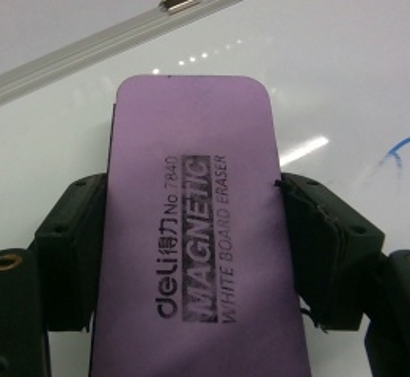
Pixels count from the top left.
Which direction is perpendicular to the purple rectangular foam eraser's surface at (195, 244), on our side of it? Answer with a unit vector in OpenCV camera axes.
(0.14, -0.42, -0.90)
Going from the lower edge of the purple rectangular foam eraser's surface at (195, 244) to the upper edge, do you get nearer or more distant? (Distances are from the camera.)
More distant
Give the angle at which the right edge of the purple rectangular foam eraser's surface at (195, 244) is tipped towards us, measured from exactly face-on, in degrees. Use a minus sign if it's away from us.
-7
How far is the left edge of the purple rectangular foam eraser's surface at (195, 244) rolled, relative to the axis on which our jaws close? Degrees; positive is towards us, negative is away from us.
1
